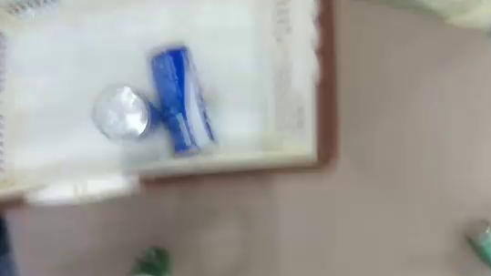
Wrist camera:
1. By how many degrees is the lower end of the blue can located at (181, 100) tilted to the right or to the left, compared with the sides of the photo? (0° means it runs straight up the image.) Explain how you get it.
Ends: lower (194, 152); upper (170, 48)
Result: to the right by 13°
